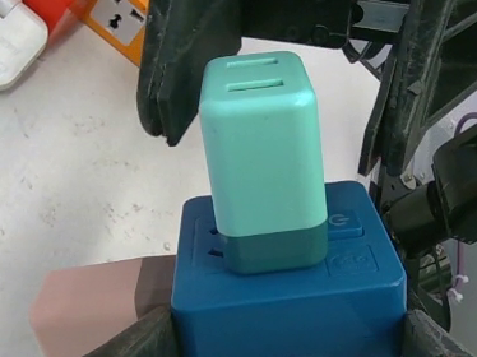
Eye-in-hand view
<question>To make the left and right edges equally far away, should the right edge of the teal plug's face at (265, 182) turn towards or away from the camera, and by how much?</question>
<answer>turn it away from the camera by 1°</answer>
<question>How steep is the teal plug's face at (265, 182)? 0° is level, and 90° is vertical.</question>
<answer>68°</answer>
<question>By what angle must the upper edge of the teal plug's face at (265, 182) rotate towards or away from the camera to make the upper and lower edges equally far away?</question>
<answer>turn it away from the camera by 25°</answer>
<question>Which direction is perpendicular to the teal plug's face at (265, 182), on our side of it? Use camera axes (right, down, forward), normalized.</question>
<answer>[-0.05, 0.42, -0.91]</answer>
